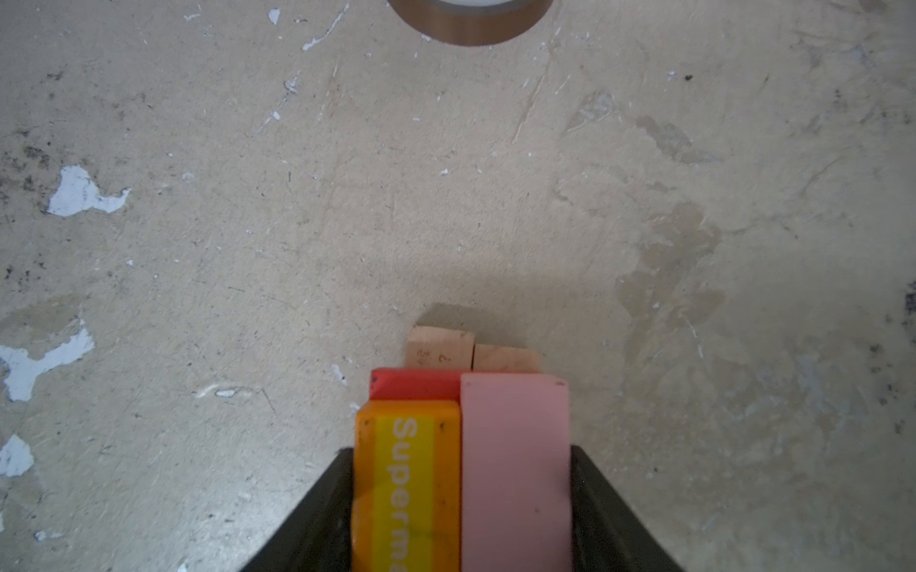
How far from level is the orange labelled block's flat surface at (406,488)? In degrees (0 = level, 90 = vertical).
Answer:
2 degrees
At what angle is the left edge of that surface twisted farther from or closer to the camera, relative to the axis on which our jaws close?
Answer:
closer by 4 degrees
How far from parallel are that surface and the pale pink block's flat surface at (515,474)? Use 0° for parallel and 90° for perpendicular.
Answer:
2 degrees
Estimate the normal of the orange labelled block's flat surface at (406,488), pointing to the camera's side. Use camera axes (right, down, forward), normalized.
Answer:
x=0.07, y=-0.16, z=-0.98
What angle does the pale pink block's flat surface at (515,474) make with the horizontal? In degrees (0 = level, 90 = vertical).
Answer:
1 degree
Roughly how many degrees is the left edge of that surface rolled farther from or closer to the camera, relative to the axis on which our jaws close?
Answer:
closer by 2 degrees
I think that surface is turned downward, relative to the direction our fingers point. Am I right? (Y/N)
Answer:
N
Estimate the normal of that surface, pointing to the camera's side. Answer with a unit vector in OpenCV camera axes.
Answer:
x=0.05, y=-0.15, z=-0.99
